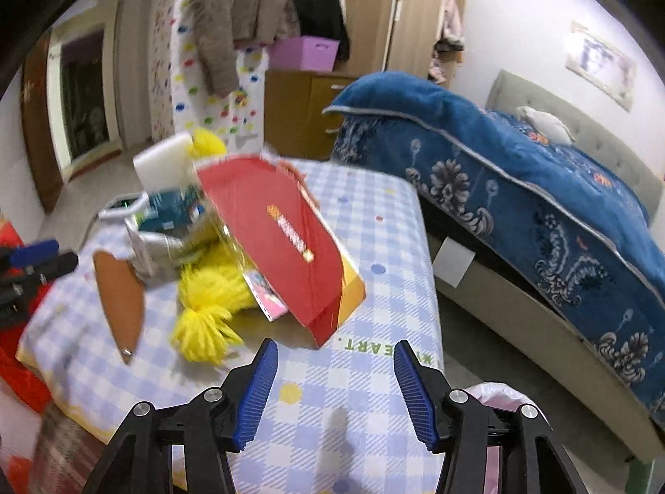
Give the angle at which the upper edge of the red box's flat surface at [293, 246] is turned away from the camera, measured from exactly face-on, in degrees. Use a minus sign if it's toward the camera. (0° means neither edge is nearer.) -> 27
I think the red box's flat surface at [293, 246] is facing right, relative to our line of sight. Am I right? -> Yes
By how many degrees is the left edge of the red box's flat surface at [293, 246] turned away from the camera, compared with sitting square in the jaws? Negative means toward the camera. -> -36
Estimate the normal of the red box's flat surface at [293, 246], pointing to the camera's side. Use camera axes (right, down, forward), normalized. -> (0.58, -0.40, -0.72)
